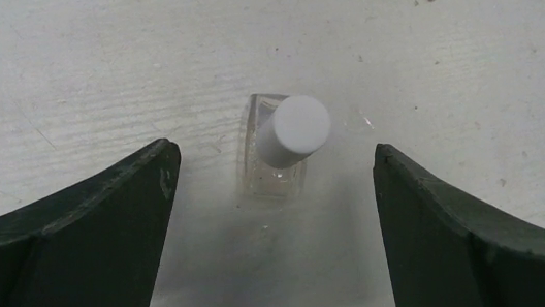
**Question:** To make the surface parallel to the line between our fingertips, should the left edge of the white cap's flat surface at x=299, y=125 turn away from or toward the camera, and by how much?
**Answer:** Turn it away from the camera by 10°

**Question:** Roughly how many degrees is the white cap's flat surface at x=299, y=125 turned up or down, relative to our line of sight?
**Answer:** Up by 7°

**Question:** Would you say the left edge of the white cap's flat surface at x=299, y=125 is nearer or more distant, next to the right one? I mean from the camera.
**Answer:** Nearer

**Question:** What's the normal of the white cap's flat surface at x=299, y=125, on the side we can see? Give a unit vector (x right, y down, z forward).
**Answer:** [0.12, -0.07, -0.99]

